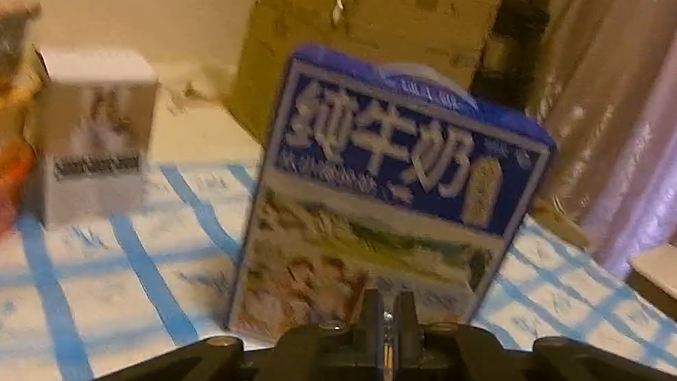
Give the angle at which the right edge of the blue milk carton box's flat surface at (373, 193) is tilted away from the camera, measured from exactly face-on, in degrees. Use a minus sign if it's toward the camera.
-2
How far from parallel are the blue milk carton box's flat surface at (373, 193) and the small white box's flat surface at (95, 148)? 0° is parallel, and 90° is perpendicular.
48 deg
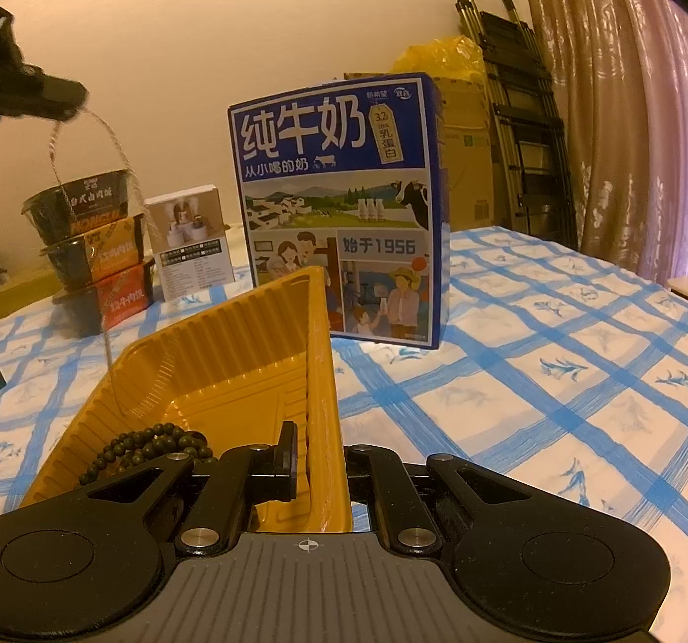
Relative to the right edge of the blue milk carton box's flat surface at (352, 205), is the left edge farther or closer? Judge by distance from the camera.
Farther
